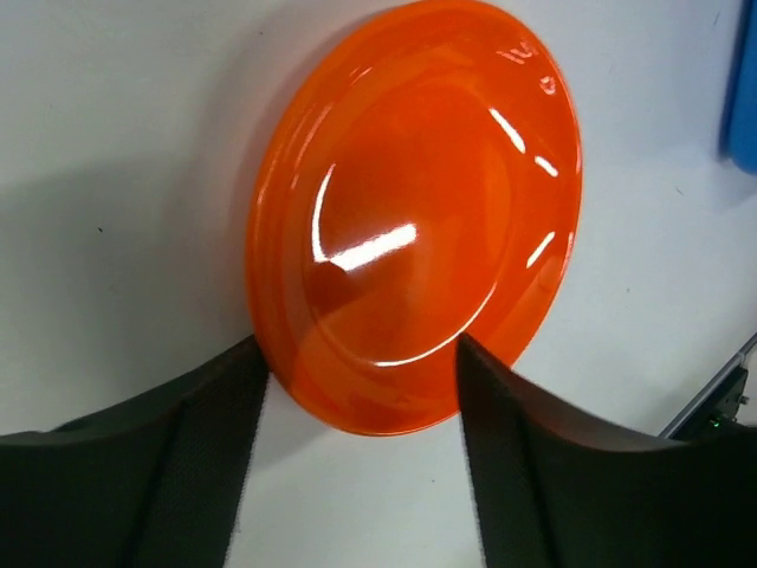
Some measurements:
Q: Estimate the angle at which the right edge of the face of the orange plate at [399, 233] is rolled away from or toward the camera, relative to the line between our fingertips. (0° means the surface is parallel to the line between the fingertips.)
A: 35 degrees away
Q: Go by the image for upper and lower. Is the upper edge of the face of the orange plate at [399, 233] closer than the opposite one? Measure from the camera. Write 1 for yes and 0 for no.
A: 1
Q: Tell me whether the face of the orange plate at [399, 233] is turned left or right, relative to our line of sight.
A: right
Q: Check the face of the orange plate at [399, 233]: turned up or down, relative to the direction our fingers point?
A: up
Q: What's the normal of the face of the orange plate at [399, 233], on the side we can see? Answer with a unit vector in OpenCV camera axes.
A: [0.56, 0.29, -0.77]
